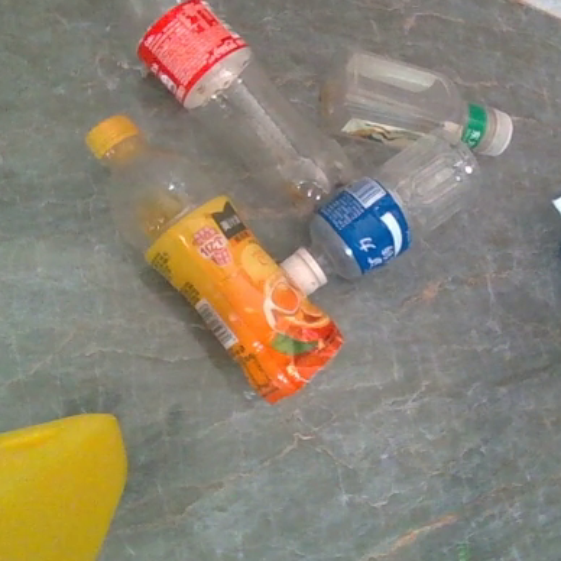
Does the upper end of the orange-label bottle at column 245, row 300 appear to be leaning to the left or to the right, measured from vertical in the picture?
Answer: To the left
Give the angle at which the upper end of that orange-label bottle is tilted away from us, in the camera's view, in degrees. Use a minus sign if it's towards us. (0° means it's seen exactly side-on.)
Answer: 0
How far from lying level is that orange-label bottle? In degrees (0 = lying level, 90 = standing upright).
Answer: 1 degree
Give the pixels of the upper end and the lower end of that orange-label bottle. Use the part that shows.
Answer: column 180, row 219 and column 310, row 379
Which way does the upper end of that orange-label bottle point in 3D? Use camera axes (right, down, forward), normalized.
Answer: [-0.62, -0.78, -0.01]
